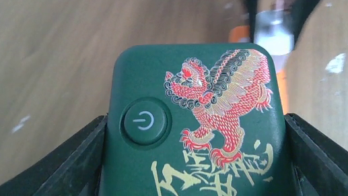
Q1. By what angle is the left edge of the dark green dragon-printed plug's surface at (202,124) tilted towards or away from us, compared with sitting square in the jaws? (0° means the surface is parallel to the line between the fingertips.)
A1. towards by 2°

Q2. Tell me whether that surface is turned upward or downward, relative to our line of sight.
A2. up

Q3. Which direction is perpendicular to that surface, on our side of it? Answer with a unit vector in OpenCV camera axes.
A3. (-0.06, -0.29, -0.95)

